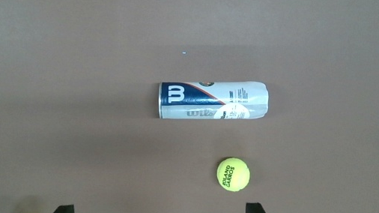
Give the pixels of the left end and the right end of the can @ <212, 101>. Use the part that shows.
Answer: <158, 102> and <268, 99>
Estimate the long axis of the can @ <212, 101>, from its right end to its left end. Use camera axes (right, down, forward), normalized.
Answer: (-1.00, 0.03, -0.05)
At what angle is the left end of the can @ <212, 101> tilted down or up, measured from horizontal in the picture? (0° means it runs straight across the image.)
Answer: 2° down
